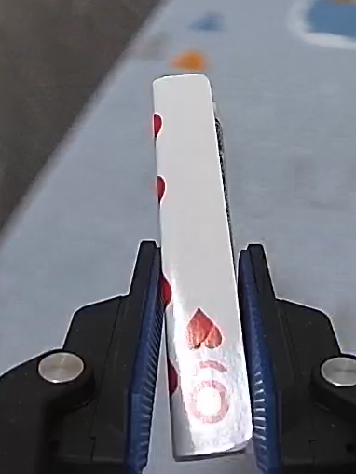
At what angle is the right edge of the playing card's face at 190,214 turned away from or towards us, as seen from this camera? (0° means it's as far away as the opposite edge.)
4° towards us

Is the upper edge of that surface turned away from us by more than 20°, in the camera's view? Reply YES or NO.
YES

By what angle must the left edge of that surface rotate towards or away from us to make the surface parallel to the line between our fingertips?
Turn it 3° towards us

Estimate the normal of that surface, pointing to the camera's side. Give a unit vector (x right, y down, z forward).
x=-0.09, y=-0.44, z=-0.90

